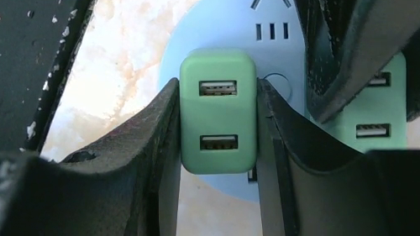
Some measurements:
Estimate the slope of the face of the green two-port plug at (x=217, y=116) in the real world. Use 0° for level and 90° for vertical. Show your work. Normal (right, down, forward): (0.01, 0.20, -0.98)
Up: (0.07, 0.26, -0.96)
Result: 5 deg
